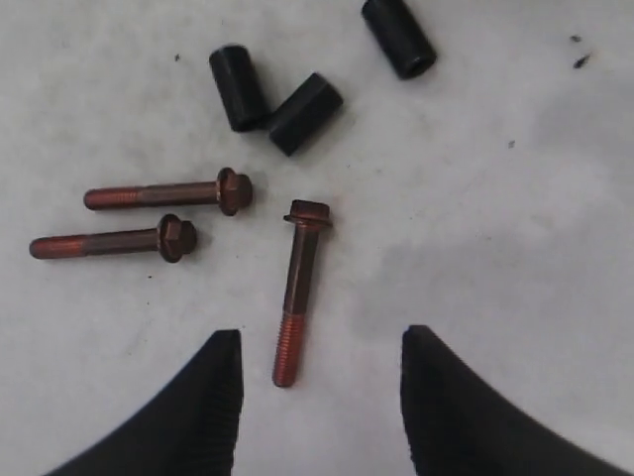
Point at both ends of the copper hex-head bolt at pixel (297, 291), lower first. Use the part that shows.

(284, 387) and (310, 201)

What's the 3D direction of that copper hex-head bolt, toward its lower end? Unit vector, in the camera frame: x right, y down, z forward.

[-0.14, 0.99, 0.06]

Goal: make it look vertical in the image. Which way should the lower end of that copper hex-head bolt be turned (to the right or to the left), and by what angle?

Turn it 8° to the right

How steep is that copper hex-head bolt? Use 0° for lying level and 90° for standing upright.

4°

